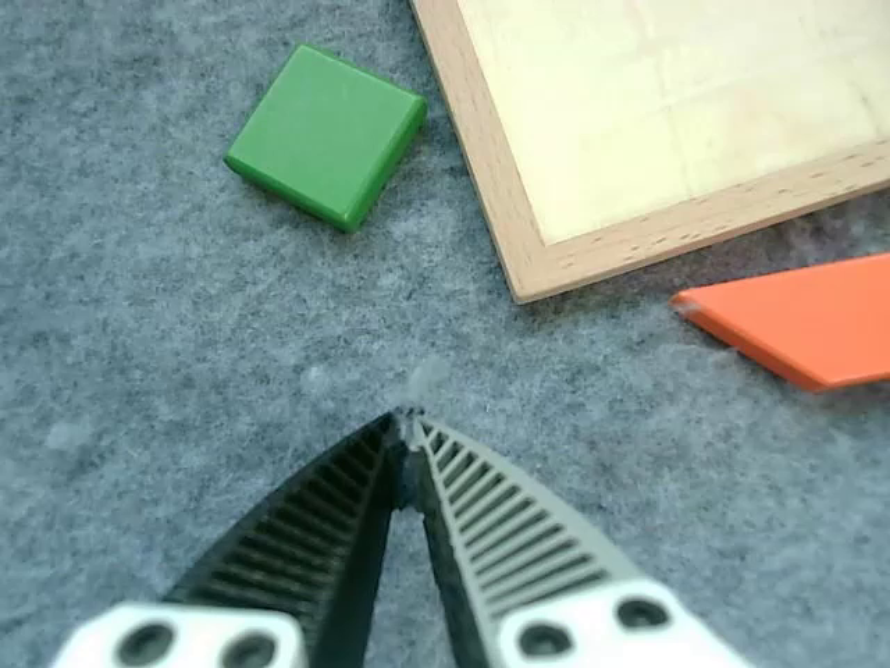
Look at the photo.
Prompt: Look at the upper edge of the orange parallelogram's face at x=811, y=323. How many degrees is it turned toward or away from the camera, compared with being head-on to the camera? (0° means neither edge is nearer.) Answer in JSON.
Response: {"direction": "away", "degrees": 14}

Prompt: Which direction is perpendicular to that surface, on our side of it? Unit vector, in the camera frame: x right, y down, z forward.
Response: x=-0.11, y=-0.21, z=-0.97

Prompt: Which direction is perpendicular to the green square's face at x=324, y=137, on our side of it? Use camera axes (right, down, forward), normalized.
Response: x=-0.09, y=-0.18, z=-0.98

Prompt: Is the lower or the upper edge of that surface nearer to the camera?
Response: the lower edge

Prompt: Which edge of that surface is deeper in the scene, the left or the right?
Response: the left edge

